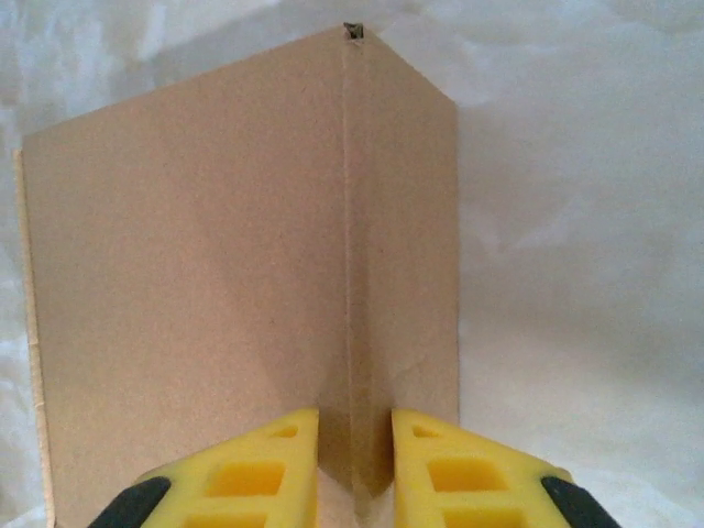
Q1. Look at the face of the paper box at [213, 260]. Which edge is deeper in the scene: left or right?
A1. left

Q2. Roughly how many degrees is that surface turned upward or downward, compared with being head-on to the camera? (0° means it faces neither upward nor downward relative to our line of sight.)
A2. 6° down

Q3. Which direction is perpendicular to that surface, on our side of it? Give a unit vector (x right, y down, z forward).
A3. (-0.52, 0.07, -0.85)

